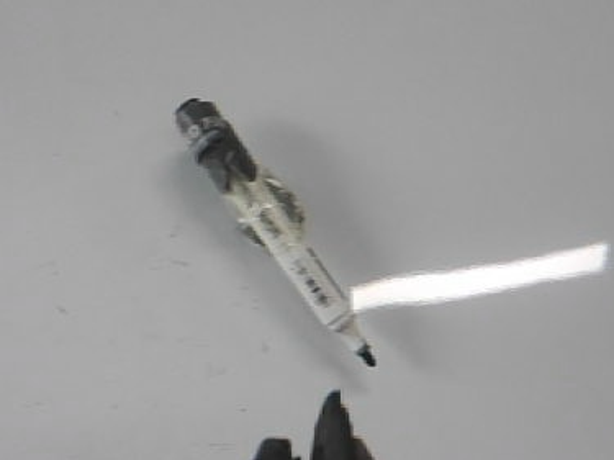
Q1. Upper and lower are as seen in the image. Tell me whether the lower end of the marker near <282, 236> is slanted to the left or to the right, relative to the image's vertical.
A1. Right.

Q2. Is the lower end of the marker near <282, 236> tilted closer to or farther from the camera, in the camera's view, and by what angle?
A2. Closer by 2 degrees.

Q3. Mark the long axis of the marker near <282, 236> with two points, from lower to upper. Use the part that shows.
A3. <374, 365> and <185, 102>

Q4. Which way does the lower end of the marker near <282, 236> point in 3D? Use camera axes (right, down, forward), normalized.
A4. (0.58, 0.81, -0.02)

